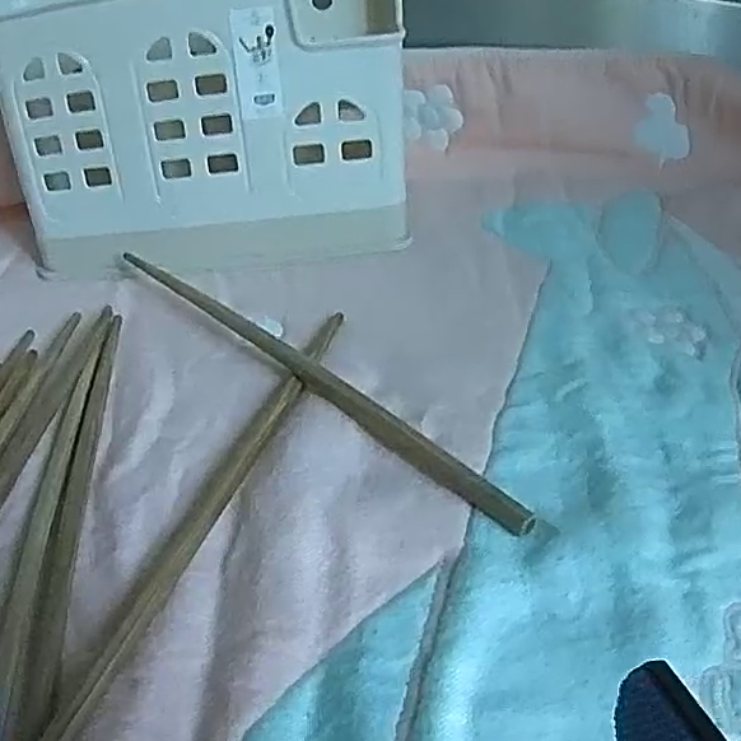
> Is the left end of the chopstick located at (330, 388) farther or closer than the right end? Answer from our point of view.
farther
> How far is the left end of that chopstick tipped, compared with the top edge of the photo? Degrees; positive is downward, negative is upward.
-35
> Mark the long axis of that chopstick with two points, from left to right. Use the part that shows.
(127, 250) and (531, 530)
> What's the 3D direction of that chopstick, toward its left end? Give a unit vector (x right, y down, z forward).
(-0.69, -0.44, 0.57)
